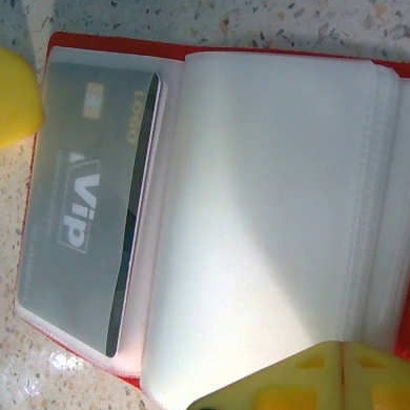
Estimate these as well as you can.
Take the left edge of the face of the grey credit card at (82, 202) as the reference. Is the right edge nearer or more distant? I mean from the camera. Nearer.
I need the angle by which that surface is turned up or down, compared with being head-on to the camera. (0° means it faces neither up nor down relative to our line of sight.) 2° up.
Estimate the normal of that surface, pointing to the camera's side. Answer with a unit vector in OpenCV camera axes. (-0.69, -0.02, -0.73)
